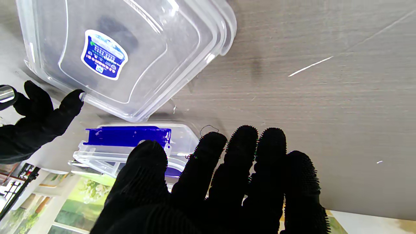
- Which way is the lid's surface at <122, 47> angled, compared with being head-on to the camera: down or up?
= down
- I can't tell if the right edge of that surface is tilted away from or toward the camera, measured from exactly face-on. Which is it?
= toward
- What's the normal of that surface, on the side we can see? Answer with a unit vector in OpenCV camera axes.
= (-0.17, 0.82, -0.55)
